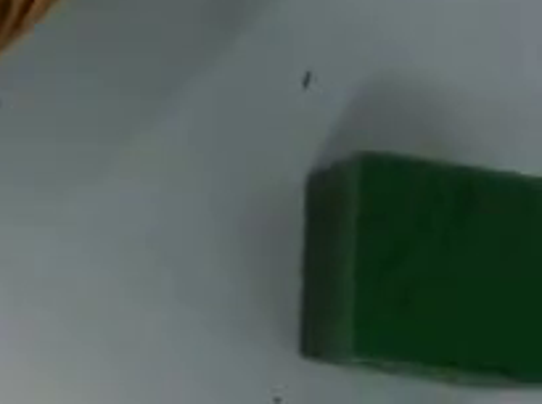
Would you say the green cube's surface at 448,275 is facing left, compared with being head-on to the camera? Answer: Nope.
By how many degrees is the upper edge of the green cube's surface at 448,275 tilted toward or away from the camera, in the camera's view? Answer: 5 degrees away.
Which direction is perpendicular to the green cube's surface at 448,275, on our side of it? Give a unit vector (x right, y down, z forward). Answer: x=0.20, y=-0.12, z=-0.97
